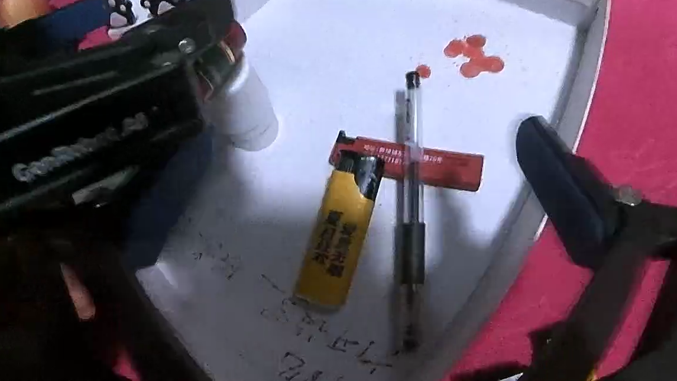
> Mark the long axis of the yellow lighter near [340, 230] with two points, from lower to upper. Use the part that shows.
[318, 305] and [362, 152]
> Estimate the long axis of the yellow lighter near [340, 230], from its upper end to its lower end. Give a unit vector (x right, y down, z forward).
x=-0.27, y=0.95, z=-0.12
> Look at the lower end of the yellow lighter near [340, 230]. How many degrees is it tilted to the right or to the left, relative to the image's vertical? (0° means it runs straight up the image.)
16° left
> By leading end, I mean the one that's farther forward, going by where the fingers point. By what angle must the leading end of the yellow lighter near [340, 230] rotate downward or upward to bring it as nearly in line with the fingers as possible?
turn it 39° down
